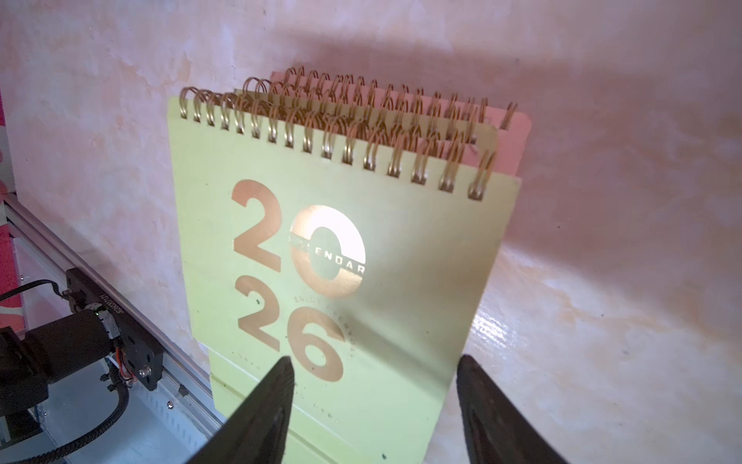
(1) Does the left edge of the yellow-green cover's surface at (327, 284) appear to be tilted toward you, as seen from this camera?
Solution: No
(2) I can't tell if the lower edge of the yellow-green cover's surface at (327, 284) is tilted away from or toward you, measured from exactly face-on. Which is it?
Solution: Away from me
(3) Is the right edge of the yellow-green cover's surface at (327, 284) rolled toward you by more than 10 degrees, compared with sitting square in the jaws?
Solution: Yes
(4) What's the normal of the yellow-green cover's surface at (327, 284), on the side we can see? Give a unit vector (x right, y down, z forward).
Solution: (-0.38, 0.29, -0.88)
